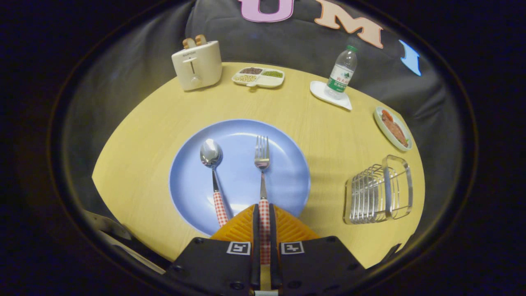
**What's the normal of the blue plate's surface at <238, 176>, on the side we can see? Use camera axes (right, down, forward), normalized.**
[0.05, -0.50, -0.86]

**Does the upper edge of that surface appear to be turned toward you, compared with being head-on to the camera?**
no

